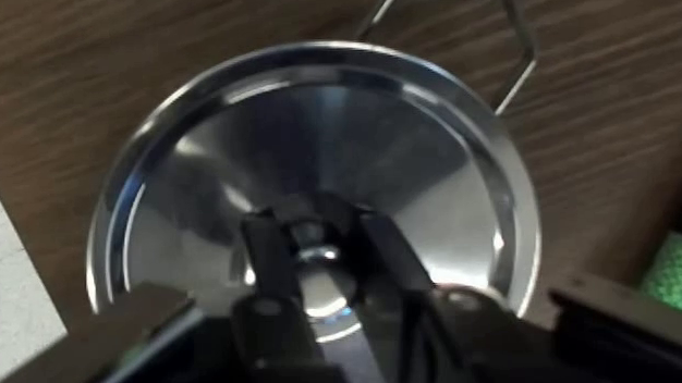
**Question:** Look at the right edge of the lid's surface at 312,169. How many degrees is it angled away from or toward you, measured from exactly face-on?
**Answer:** Away by 6°.

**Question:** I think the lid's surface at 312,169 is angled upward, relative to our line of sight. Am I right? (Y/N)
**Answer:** N

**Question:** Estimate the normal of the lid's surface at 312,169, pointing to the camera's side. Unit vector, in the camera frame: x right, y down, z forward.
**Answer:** x=0.13, y=0.27, z=-0.95

